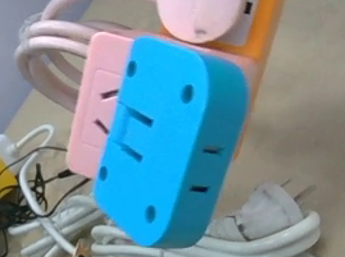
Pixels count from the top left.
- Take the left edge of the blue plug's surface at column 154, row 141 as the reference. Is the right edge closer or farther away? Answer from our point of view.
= closer
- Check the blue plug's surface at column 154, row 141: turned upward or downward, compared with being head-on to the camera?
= upward
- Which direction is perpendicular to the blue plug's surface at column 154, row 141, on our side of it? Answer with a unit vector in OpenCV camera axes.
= [-0.77, -0.12, -0.62]
